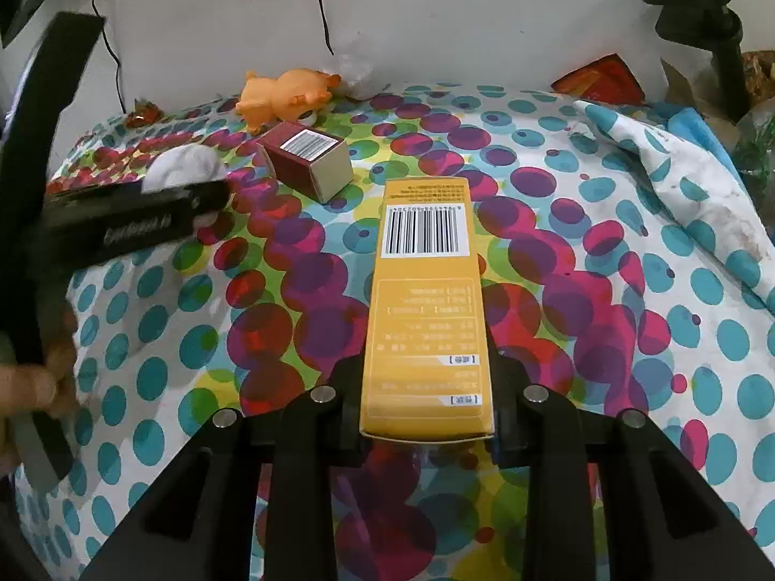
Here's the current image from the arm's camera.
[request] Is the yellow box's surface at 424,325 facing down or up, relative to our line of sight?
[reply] Up
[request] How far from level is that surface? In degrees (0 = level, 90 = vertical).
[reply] 4 degrees
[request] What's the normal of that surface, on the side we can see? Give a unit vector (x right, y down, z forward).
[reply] x=-0.10, y=-0.48, z=-0.87
